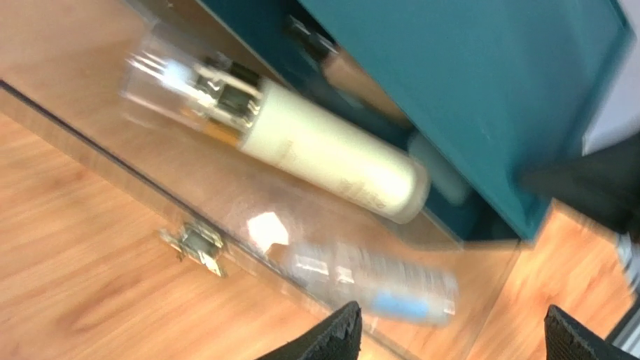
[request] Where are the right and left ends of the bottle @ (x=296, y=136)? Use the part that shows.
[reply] (x=426, y=198) and (x=130, y=56)
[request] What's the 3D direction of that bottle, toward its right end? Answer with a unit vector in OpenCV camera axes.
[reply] x=0.90, y=0.39, z=0.16
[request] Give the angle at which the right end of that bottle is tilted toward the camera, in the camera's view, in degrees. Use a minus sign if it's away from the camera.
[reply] -5
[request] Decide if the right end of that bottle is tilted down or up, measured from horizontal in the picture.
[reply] Down.
